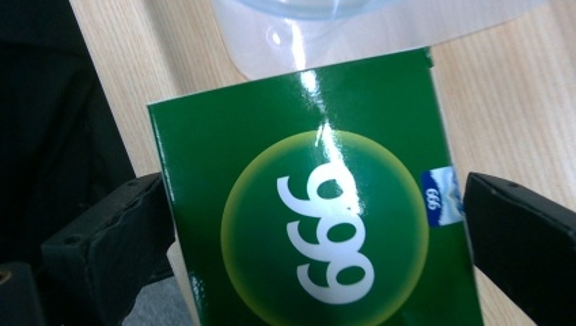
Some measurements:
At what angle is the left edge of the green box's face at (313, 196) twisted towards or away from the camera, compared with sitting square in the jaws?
away by 3°
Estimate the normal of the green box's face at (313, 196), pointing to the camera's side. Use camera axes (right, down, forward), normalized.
x=-0.04, y=0.01, z=-1.00
